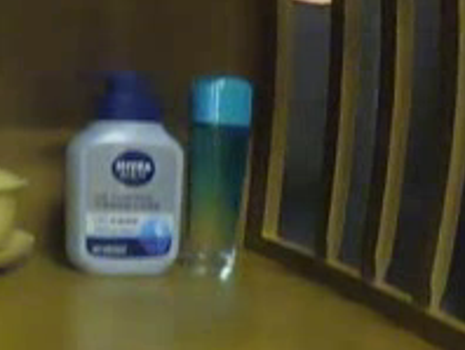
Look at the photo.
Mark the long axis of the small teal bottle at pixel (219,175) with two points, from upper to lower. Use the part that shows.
(225,76) and (210,276)
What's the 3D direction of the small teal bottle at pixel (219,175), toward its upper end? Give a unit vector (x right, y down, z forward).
x=0.10, y=-0.99, z=-0.12
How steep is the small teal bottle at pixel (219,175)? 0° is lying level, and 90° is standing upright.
87°.
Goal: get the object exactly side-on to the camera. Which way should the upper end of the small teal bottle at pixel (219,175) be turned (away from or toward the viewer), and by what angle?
Turn it 7° away from the viewer.
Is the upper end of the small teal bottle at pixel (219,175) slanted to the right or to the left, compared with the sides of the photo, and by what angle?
4° to the right.
